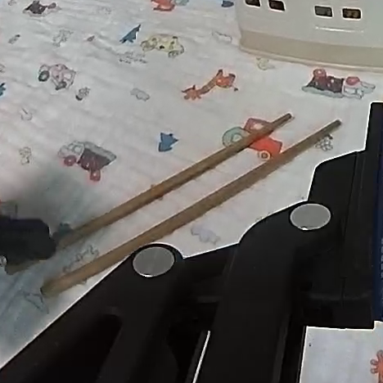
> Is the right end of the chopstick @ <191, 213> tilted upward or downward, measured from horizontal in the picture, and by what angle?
30 degrees upward
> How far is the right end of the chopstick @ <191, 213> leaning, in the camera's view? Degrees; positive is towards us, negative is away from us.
-2
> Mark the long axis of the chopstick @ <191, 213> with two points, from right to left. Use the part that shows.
<340, 122> and <42, 294>
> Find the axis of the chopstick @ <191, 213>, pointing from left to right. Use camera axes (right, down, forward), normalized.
[0.86, -0.51, 0.05]
